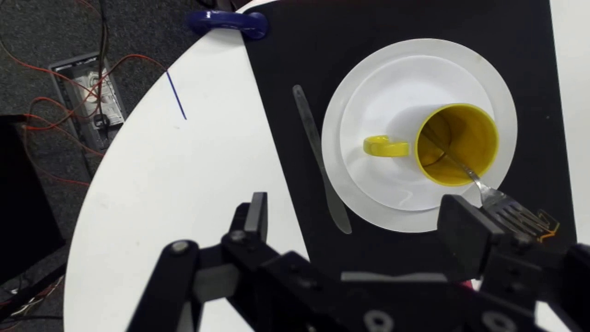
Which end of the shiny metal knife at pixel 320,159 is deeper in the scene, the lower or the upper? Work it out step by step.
Ends: upper 295,85; lower 345,235
Axis, lower to upper (right, down, forward): (-0.32, -0.92, -0.21)
Result: The lower end.
